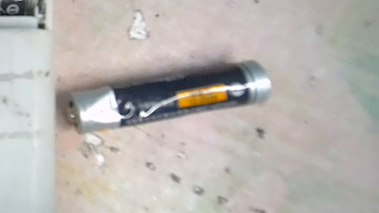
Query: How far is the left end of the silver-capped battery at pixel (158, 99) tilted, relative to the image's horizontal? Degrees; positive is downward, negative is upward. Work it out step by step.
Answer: Ends: left (69, 118); right (269, 77)
Result: 12
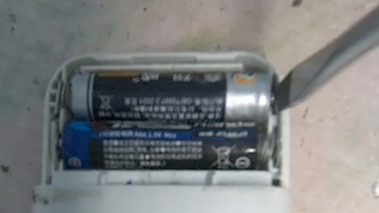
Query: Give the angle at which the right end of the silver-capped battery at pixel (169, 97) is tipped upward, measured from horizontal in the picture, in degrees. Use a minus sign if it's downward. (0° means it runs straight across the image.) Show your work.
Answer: Ends: right (271, 99); left (69, 96)
Result: -1
